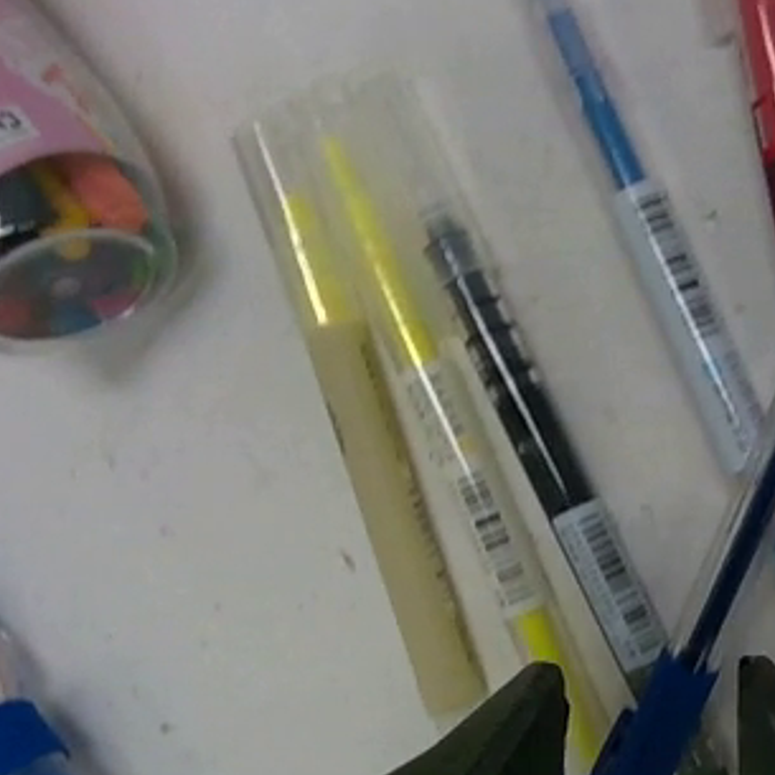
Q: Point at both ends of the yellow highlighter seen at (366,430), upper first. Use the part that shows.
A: (259,114) and (464,712)
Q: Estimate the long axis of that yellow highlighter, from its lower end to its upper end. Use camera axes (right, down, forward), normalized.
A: (-0.30, -0.94, 0.15)
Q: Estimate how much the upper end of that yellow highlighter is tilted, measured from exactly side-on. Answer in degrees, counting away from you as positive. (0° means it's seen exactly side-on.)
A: 8
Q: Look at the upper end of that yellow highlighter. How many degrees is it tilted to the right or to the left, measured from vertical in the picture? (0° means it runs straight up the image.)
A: 19 deg left
